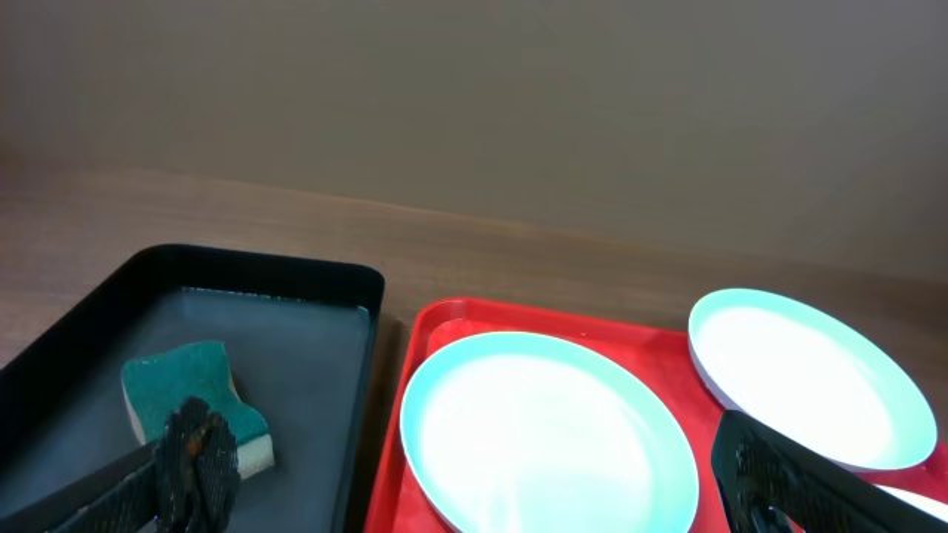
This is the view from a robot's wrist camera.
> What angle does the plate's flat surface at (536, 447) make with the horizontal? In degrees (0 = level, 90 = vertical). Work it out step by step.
Normal (right, down, forward): x=0.16, y=-0.85, z=-0.51
Up: x=0.16, y=-0.86, z=-0.49
Result: 1 degree
